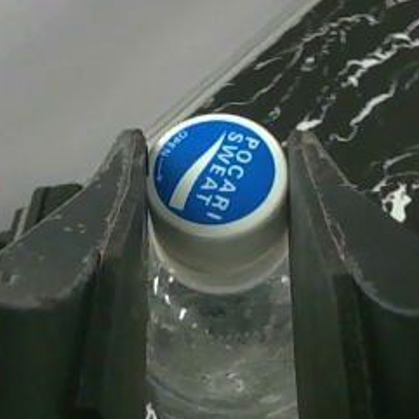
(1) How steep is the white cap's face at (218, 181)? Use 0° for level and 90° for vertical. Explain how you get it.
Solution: Normal (right, down, forward): [-0.05, -0.46, -0.88]
Up: [-0.35, -0.45, -0.82]
Result: 17 degrees
